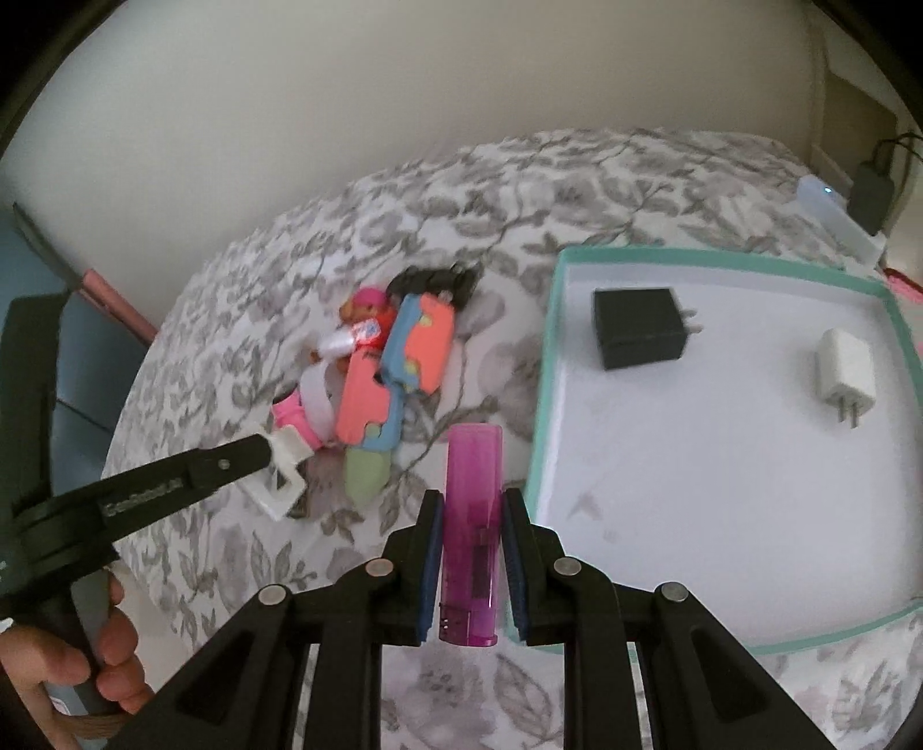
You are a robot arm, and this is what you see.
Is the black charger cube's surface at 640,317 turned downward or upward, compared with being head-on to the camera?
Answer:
Up.
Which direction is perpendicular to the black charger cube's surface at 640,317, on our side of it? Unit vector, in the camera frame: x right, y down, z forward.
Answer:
[-0.25, -0.50, -0.83]
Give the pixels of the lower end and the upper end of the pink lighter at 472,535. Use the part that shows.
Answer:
466,645 and 476,423
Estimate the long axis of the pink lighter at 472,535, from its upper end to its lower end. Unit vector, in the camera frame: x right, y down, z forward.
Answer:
[-0.05, 0.90, -0.43]
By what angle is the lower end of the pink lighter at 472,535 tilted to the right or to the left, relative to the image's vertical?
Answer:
3° left.
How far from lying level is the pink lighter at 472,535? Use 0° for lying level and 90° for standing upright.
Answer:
6°.
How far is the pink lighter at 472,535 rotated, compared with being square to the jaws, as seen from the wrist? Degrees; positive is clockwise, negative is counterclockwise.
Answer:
3
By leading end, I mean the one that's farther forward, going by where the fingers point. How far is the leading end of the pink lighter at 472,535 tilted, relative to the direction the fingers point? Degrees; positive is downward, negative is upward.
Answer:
-55
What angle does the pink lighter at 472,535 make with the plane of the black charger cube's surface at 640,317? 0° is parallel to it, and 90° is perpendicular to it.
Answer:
5°.
